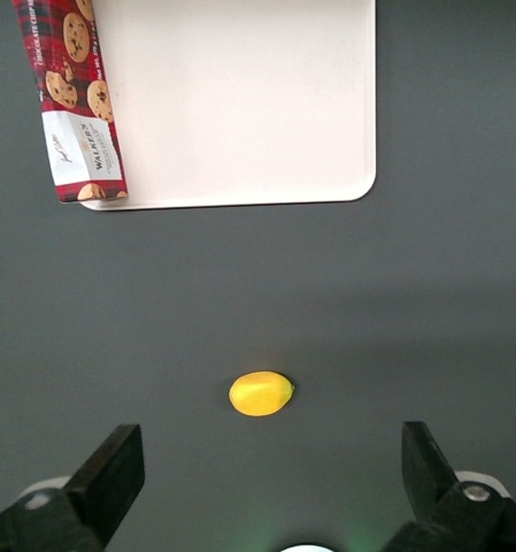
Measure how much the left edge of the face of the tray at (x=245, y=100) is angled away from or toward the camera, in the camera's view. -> Away from the camera by 8°
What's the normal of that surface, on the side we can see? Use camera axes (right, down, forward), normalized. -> x=-0.11, y=0.22, z=-0.97
